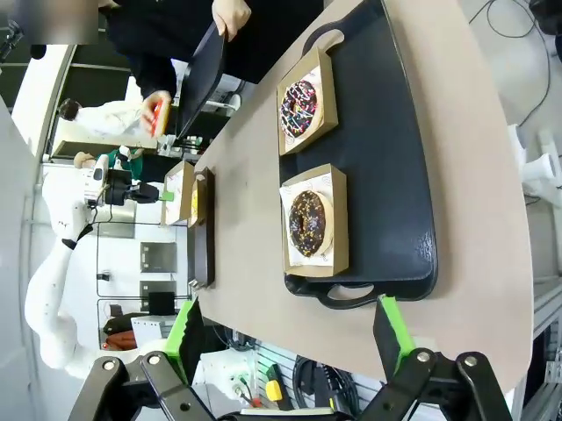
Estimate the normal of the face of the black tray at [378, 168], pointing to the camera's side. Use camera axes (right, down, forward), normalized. [-0.87, -0.06, -0.49]
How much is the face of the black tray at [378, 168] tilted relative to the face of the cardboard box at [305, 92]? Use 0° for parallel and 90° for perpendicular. 4 degrees
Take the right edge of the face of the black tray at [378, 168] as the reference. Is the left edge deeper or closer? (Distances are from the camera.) Deeper
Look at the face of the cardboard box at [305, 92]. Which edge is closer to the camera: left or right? Right
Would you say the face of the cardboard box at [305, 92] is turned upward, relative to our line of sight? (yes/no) Yes
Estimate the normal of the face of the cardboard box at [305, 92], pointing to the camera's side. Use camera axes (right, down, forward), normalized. [-0.83, -0.07, -0.55]
